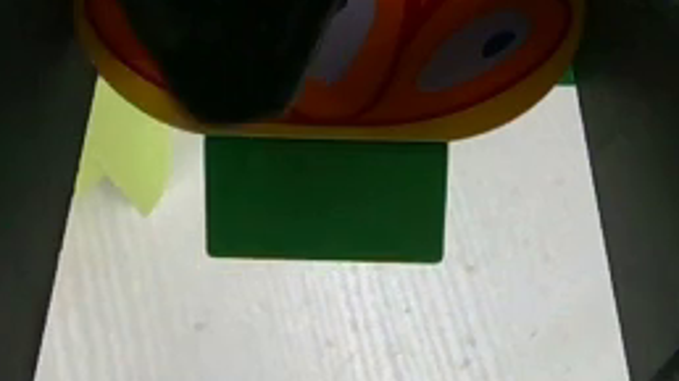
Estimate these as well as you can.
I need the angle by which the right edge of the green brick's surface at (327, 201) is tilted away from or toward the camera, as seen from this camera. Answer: toward by 4°
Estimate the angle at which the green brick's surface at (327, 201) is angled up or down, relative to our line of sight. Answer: down by 39°
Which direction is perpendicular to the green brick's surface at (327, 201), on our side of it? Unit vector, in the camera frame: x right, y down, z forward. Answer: [-0.05, 0.62, -0.78]
